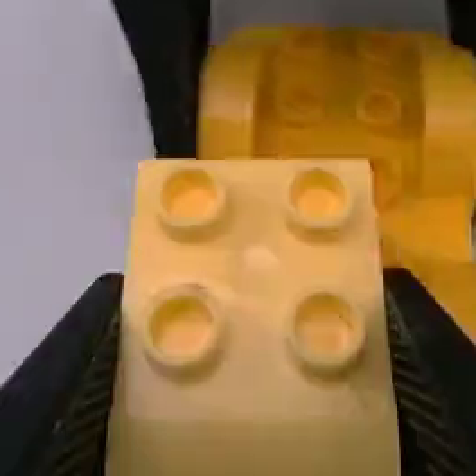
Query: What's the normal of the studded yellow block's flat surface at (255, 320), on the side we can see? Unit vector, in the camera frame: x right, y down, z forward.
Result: [-0.04, -0.36, -0.93]
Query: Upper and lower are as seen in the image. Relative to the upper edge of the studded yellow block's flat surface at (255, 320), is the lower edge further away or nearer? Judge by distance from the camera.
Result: Nearer.
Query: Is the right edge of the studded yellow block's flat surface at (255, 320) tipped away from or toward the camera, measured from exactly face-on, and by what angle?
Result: 1° toward the camera.
